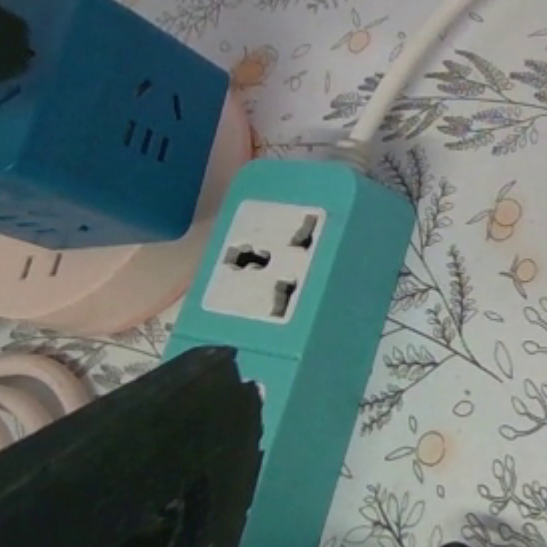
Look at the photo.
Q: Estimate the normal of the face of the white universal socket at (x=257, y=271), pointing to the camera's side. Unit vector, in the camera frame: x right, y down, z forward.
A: x=-0.63, y=-0.27, z=-0.73
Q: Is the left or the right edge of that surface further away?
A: left
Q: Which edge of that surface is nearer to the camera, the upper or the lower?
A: lower
